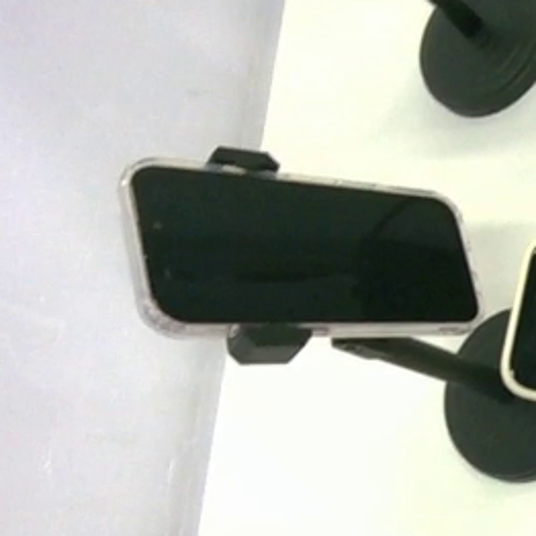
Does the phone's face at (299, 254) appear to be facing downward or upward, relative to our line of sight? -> upward
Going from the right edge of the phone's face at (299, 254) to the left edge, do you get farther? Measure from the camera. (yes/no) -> no
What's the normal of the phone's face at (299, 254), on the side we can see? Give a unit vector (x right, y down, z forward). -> [0.33, -0.42, -0.85]
